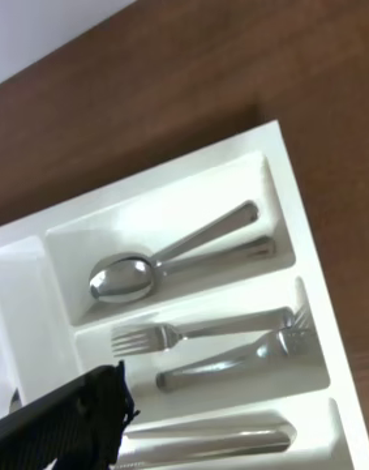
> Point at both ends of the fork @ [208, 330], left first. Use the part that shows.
[112, 345] and [294, 316]
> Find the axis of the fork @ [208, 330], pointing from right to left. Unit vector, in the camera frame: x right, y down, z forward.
[-0.85, 0.19, 0.50]
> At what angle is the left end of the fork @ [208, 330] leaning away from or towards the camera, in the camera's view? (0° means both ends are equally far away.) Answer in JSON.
{"direction": "away", "degrees": 30}
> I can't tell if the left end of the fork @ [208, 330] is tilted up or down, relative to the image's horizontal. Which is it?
down
